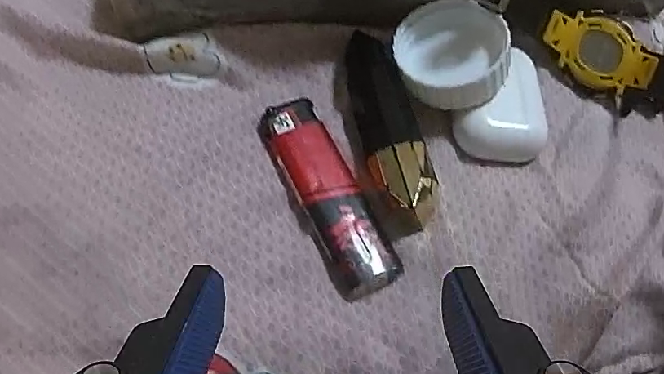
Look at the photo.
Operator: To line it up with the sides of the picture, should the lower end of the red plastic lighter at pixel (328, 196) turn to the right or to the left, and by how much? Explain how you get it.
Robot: Ends: lower (378, 290); upper (279, 101)
Result: turn it left by 28 degrees
